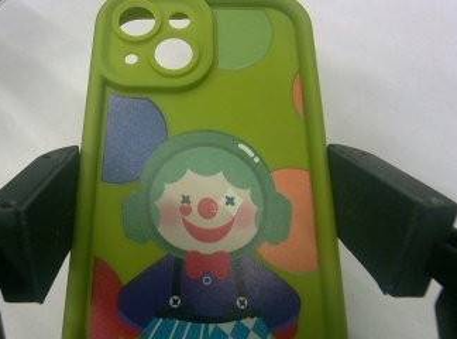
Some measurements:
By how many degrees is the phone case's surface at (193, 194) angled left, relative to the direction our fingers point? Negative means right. 4
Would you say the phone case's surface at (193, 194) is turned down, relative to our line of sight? Nope
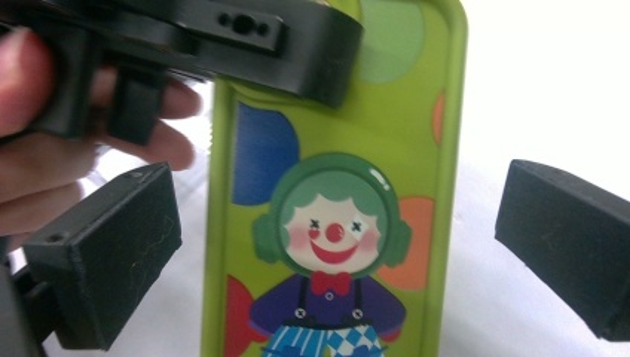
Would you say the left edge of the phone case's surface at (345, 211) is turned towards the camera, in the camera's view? Yep
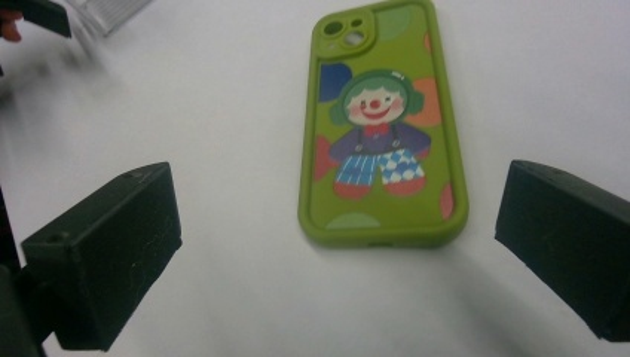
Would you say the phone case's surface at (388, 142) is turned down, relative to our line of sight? Nope
